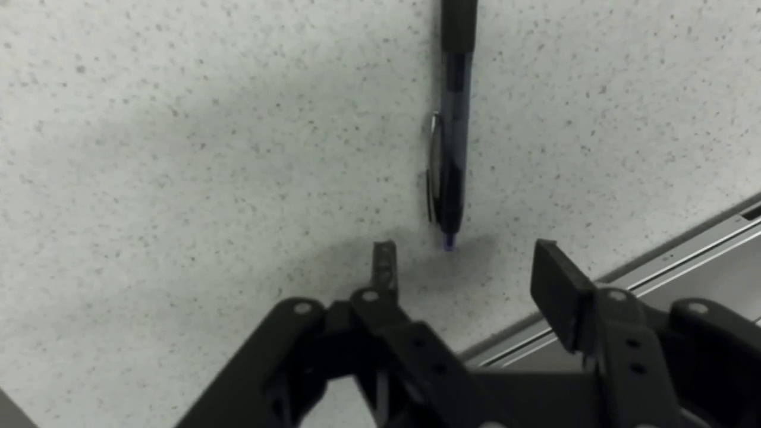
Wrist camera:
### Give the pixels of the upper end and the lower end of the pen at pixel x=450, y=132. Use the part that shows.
x=459, y=0 and x=442, y=250

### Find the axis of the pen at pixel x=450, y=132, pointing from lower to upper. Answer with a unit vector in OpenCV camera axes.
(-0.01, -0.87, -0.49)

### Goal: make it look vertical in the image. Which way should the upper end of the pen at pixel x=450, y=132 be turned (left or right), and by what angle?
Turn it 4° left

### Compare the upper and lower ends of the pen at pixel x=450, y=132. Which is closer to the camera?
Upper

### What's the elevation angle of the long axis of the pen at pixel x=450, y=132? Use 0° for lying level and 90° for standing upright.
1°

